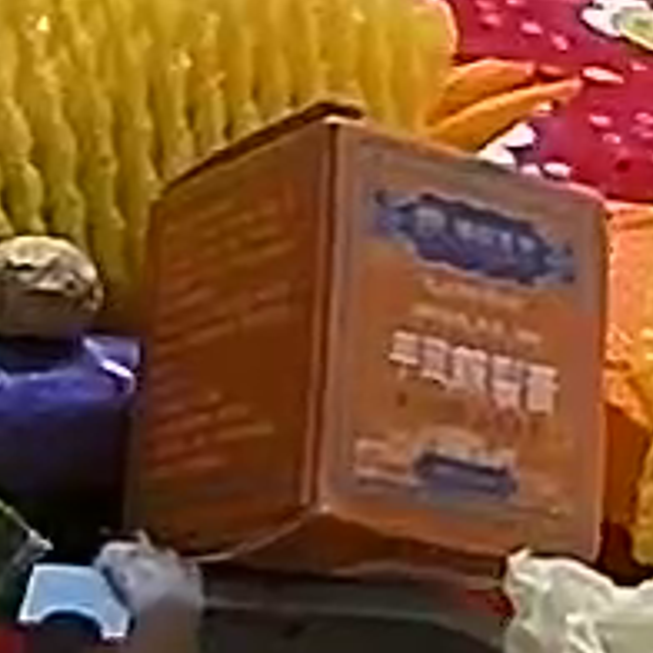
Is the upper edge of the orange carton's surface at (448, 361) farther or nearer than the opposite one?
Farther.
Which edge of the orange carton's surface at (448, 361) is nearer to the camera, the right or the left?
Left.
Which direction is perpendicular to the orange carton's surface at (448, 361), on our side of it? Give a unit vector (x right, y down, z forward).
x=0.56, y=-0.17, z=-0.81
